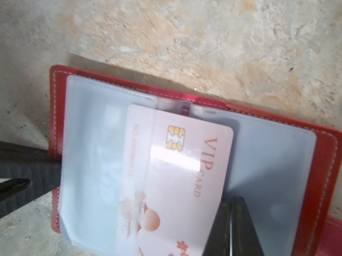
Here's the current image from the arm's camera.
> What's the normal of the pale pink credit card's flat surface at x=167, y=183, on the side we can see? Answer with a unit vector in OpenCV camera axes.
x=-0.47, y=0.21, z=-0.86
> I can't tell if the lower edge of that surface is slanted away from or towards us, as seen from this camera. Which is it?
Away.
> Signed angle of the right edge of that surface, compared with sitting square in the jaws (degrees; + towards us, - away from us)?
11
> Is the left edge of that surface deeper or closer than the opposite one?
Deeper.
